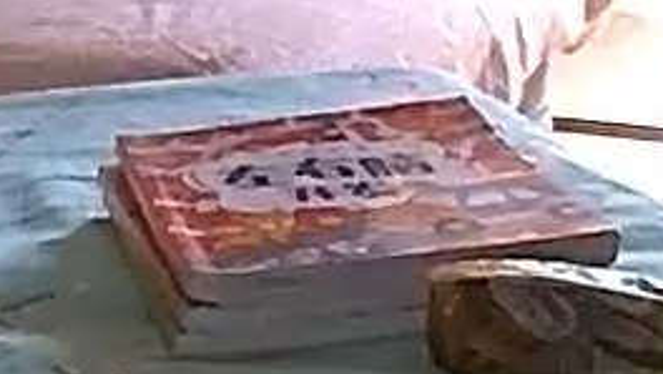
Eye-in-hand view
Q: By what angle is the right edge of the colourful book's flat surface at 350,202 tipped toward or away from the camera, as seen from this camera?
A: 0 degrees
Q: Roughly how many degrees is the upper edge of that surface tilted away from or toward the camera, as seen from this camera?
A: 71 degrees away
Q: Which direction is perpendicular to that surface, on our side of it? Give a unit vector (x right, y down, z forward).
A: x=-0.01, y=-0.95, z=-0.32
